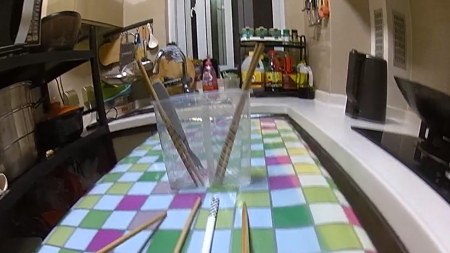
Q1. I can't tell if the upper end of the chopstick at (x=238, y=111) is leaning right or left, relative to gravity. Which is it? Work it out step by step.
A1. Ends: upper (x=260, y=43); lower (x=218, y=180)
Axis, lower to upper (right, down, forward): x=0.25, y=-0.93, z=-0.26
Up: x=-0.07, y=-0.97, z=-0.23
Result: Right

